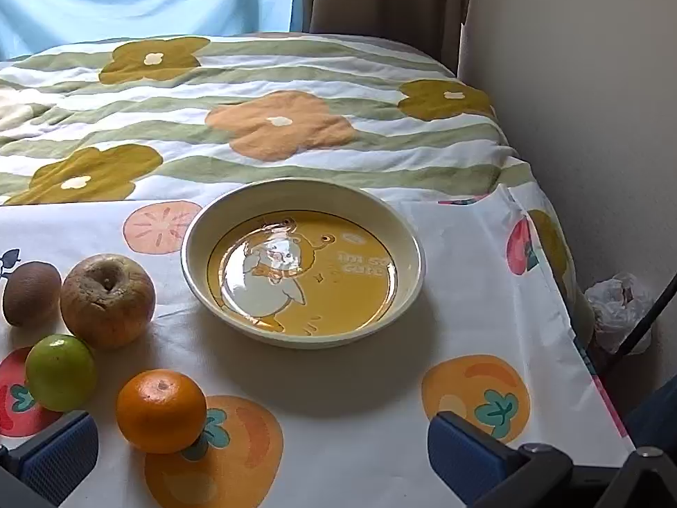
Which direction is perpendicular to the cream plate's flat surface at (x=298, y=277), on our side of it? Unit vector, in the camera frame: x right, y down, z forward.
(0.10, -0.73, -0.68)

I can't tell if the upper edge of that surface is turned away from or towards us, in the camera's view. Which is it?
away

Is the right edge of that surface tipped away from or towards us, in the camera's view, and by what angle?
4° away

